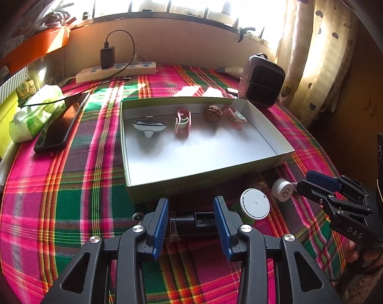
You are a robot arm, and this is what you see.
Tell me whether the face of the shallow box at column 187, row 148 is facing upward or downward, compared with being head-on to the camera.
upward
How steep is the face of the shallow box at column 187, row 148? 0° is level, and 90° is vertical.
1 deg
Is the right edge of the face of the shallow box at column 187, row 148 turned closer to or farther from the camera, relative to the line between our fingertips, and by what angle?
11 deg farther from the camera
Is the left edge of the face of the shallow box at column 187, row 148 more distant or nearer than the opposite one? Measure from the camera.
nearer
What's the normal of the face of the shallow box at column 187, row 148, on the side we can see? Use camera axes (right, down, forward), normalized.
[0.20, -0.66, -0.73]
